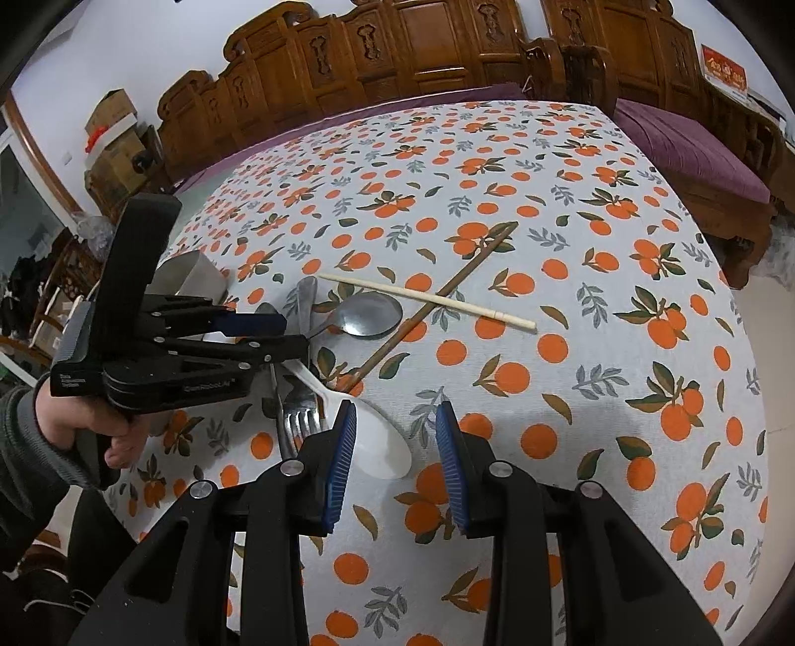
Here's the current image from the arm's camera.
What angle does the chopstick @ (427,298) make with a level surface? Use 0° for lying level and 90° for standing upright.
0 degrees
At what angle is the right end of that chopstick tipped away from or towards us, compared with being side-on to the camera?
towards us by 26 degrees
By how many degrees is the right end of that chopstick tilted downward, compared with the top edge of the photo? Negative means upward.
13
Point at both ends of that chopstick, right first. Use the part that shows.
(537,326) and (316,273)
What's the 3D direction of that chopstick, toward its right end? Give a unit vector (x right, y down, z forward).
(0.86, 0.24, -0.46)
